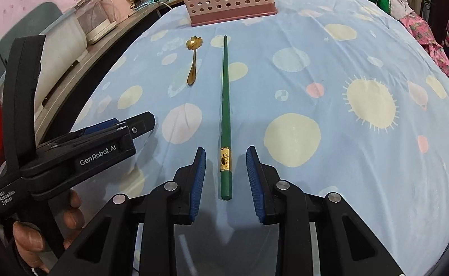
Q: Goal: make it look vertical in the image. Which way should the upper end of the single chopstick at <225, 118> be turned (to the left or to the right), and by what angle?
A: 0 degrees
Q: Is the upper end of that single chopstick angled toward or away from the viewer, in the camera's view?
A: Away
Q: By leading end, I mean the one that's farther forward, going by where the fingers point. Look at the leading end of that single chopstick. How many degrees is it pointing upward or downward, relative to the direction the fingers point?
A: Up by 33 degrees
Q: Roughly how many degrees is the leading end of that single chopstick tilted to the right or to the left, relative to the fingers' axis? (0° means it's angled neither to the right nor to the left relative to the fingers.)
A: 0 degrees
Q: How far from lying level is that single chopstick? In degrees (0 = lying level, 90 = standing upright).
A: 2 degrees
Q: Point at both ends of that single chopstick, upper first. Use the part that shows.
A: <225, 35> and <226, 200>
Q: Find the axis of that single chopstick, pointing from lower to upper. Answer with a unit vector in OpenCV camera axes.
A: (0.00, -0.84, 0.54)
